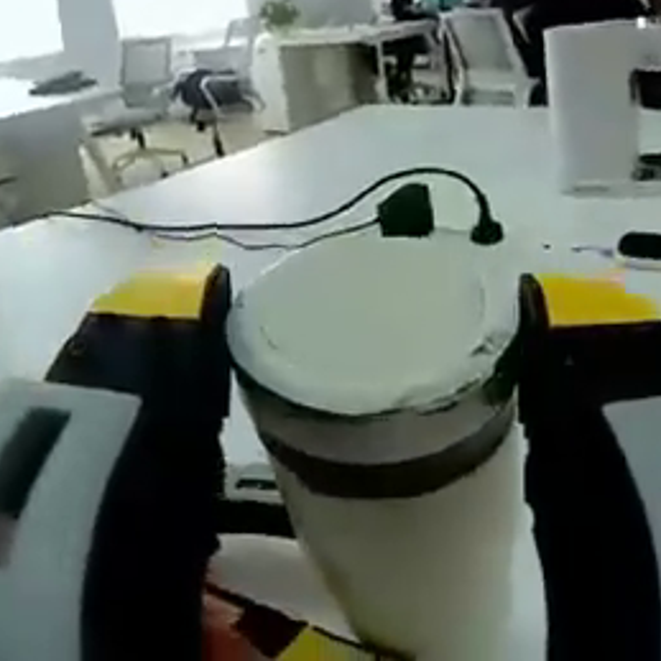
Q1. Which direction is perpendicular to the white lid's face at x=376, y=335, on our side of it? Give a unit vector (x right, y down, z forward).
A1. x=-0.11, y=-0.61, z=-0.79

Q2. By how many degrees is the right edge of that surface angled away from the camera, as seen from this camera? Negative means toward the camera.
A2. -4

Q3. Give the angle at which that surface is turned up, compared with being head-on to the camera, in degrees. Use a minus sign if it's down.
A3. 37

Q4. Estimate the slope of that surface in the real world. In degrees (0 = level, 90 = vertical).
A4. 16 degrees

